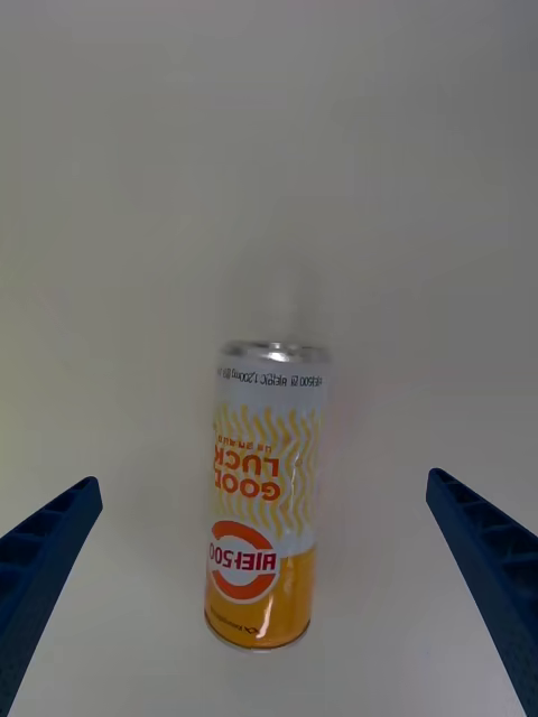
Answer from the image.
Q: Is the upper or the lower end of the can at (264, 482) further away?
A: the lower end
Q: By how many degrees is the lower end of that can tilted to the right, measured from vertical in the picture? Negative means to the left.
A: -3
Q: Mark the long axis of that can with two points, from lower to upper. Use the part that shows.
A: (257, 648) and (271, 342)
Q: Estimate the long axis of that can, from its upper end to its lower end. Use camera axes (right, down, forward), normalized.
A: (-0.05, 0.99, 0.11)
